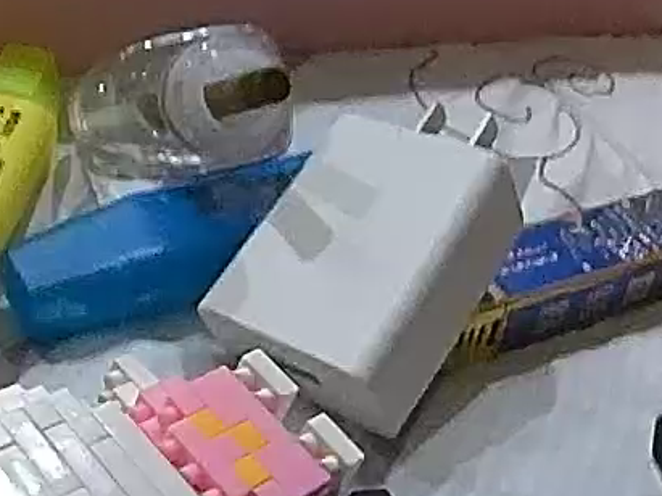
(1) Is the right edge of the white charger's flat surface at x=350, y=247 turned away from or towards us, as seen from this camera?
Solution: Towards
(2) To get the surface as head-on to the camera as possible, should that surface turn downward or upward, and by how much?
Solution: Turn it down by 39 degrees
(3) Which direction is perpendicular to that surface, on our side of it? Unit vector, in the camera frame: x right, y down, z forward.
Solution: x=-0.32, y=-0.60, z=-0.73
